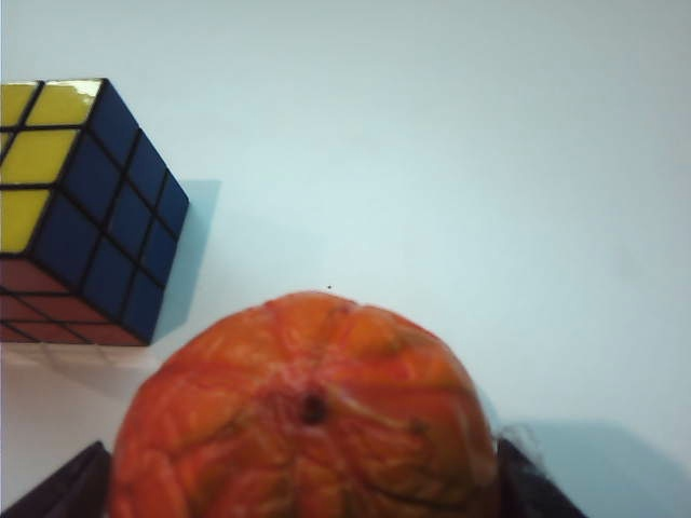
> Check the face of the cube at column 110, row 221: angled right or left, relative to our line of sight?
right
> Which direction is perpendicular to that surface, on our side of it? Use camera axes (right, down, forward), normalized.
x=0.99, y=0.01, z=-0.16
